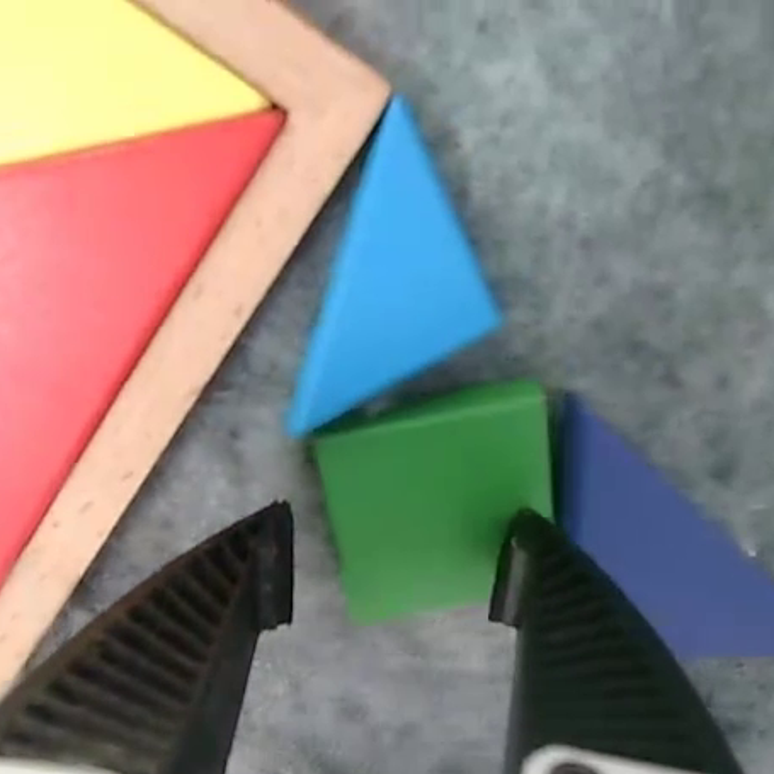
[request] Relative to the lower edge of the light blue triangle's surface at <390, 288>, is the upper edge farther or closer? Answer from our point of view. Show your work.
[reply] Normal (right, down, forward): x=0.11, y=0.31, z=-0.94
Result: Closer.
